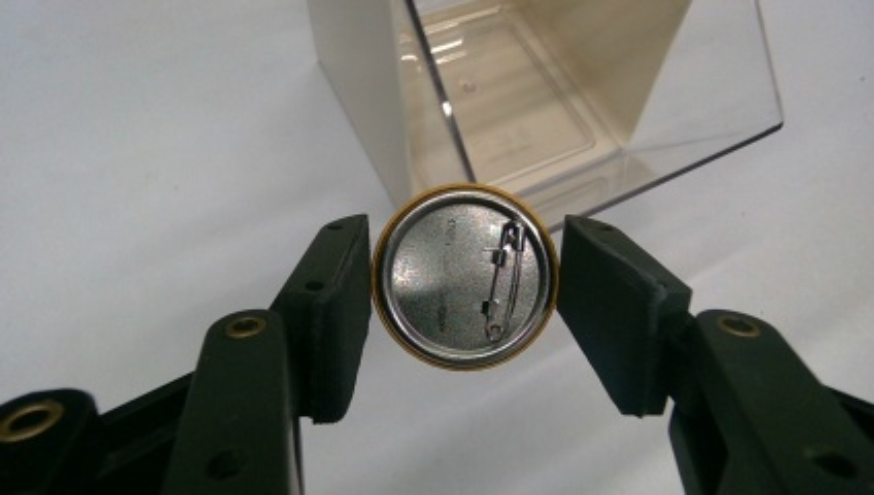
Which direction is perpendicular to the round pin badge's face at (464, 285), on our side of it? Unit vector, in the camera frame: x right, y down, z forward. (0.02, -0.01, -1.00)
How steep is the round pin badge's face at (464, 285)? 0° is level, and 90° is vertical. 22 degrees
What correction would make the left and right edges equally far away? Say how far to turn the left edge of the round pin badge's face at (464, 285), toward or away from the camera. Turn it away from the camera by 4 degrees
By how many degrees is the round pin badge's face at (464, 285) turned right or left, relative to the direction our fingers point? Right by 1 degree
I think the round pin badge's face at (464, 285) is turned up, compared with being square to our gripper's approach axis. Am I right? Yes
